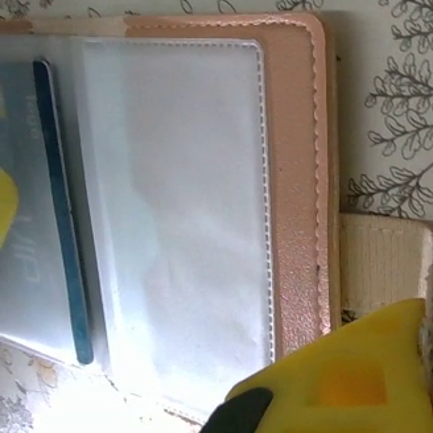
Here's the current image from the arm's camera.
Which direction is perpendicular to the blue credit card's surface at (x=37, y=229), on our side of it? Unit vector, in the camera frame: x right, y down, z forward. [-0.72, 0.27, -0.64]
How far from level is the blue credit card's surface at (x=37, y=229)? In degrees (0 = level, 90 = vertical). 0 deg
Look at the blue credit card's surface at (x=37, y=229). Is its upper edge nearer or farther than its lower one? nearer
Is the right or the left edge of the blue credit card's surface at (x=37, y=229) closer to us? the right edge
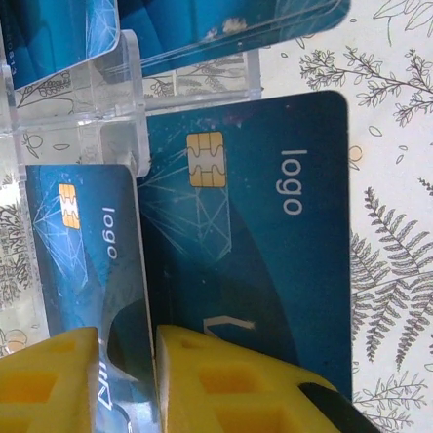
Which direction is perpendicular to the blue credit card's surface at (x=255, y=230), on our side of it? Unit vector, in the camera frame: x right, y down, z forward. [-0.50, 0.22, -0.83]
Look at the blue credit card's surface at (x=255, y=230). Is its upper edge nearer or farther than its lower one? nearer
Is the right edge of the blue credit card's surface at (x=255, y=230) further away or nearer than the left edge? nearer
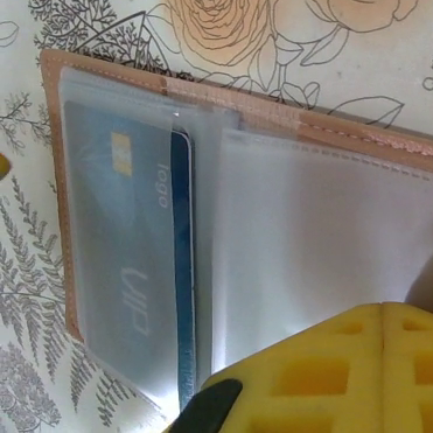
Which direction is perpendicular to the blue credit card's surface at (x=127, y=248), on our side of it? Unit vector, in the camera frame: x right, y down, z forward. [-0.75, 0.29, -0.59]
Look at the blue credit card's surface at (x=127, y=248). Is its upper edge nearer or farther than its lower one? nearer
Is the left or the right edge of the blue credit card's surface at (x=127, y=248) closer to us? the right edge
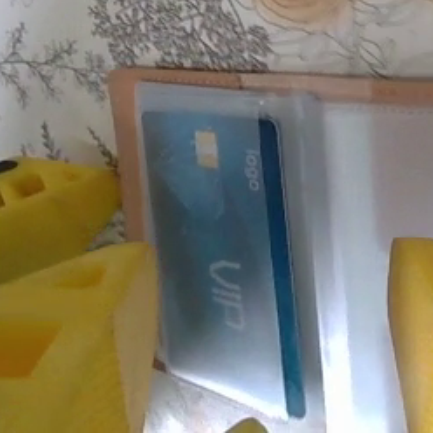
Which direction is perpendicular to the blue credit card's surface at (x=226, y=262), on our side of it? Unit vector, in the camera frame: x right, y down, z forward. [-0.66, 0.33, -0.67]
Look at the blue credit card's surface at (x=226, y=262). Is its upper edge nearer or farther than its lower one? nearer
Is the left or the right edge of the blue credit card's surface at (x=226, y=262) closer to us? the right edge
